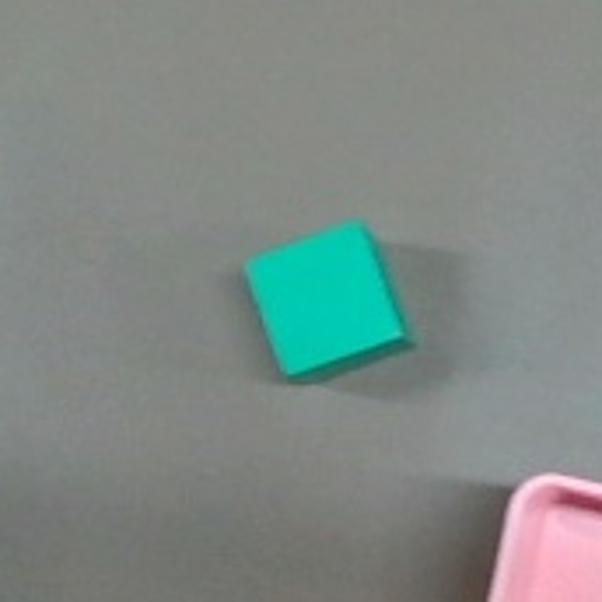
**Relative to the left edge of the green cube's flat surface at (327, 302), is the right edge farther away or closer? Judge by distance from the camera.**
closer

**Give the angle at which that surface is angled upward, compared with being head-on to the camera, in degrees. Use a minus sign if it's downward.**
6

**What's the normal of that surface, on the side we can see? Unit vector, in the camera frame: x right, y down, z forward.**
x=-0.27, y=-0.09, z=-0.96

